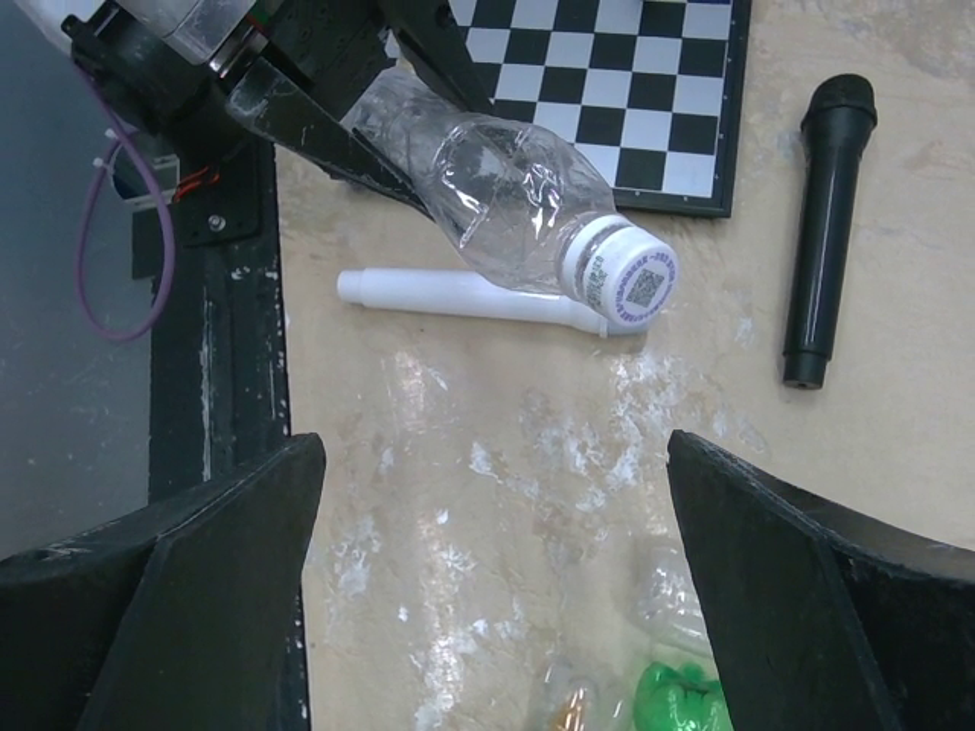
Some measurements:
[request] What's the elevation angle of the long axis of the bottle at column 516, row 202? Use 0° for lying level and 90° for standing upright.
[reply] 16°
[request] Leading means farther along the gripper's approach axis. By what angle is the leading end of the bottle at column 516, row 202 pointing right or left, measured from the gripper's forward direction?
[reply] 37° left
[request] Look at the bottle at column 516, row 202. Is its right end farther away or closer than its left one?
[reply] Closer
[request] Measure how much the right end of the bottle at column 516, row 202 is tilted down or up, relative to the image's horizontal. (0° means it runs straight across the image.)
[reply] 36° down
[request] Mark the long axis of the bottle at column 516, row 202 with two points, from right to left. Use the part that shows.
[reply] column 661, row 307 and column 360, row 90
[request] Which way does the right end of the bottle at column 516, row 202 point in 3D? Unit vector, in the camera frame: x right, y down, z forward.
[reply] (0.60, 0.59, -0.54)
